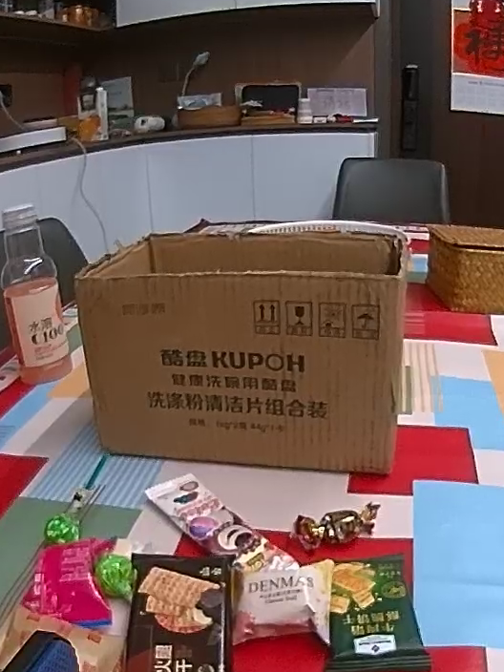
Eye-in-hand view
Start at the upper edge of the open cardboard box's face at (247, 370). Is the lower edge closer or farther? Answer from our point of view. Farther
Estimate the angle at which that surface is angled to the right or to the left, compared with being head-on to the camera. To the left by 16 degrees
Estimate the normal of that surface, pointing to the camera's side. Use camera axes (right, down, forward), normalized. x=-0.24, y=0.37, z=-0.90
